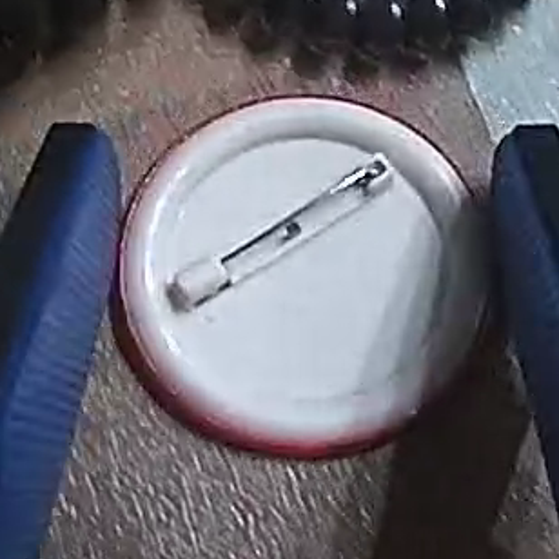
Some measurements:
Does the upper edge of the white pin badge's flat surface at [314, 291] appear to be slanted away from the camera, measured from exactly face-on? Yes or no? Yes.
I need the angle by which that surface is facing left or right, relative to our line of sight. Right by 3 degrees.
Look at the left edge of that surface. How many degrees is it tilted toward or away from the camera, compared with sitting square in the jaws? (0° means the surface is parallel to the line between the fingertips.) Toward by 1 degree.
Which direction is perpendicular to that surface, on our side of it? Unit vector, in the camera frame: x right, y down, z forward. x=0.01, y=-0.17, z=-0.99
